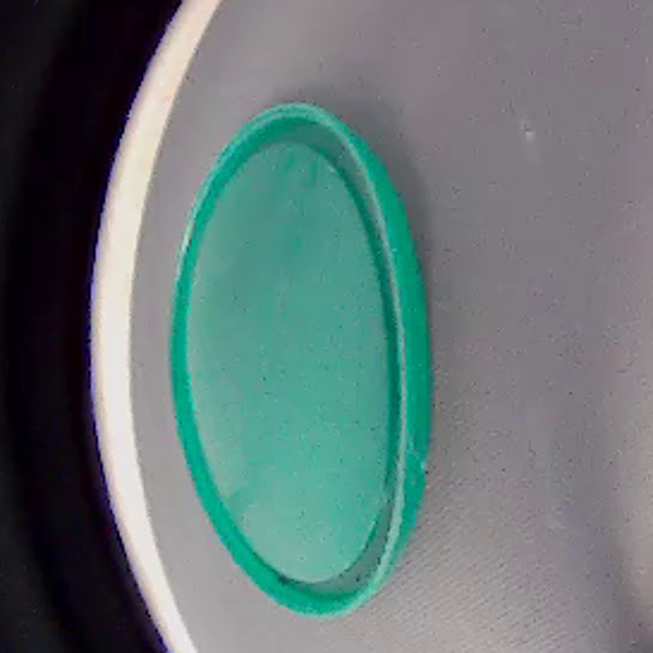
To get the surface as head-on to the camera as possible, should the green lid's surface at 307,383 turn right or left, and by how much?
Turn it 44 deg right.
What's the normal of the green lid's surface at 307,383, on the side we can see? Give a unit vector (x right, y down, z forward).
(-0.67, 0.01, -0.74)
